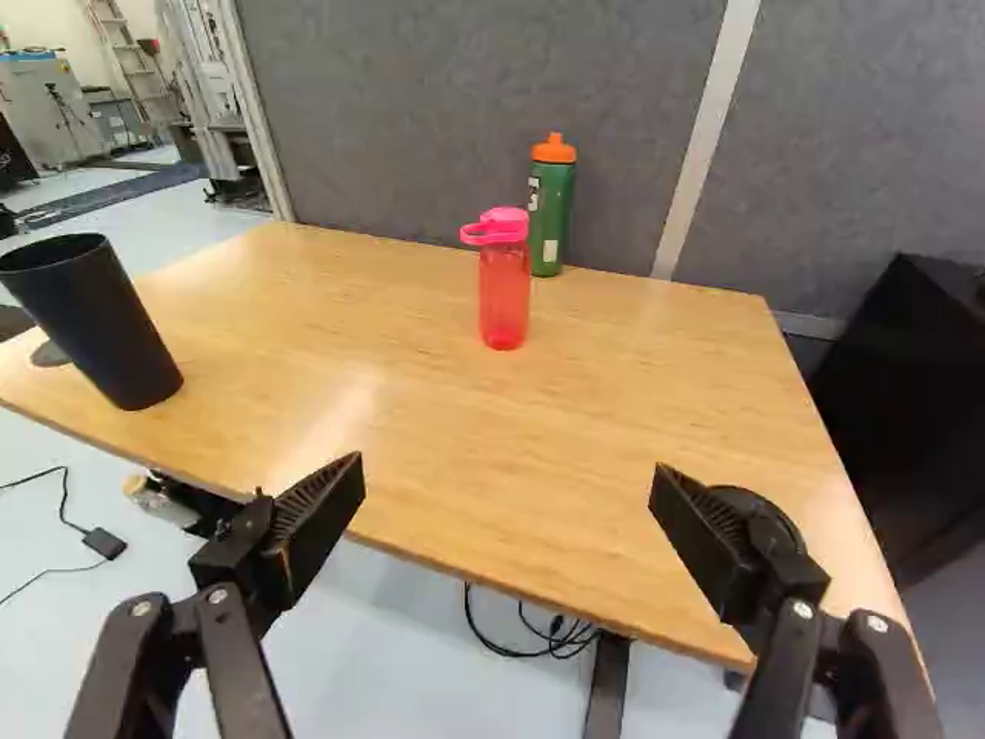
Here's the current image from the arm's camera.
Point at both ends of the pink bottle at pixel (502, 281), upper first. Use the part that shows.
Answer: (500, 206) and (503, 348)
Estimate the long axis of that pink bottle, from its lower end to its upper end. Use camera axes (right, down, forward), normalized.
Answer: [-0.04, -0.81, -0.59]
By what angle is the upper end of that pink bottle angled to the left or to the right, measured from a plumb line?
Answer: 3 deg left
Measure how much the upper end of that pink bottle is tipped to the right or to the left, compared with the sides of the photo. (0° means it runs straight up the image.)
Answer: 1 deg left
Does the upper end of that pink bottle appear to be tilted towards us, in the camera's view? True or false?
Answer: true
